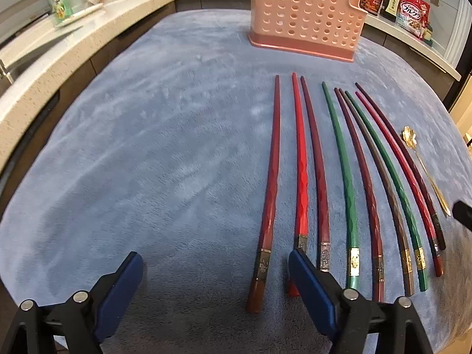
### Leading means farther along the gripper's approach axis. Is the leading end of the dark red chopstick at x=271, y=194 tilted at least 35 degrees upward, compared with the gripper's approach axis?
Yes.

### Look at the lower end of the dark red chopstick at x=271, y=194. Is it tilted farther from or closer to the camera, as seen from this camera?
Closer.

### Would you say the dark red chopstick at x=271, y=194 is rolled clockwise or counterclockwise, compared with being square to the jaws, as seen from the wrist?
CW.

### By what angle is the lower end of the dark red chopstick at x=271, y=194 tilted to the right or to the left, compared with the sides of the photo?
6 degrees left.

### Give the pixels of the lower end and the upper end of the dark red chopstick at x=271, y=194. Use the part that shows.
x=252, y=312 and x=277, y=75

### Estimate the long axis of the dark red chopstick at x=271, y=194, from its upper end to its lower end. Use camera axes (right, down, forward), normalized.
x=-0.17, y=0.83, z=-0.54

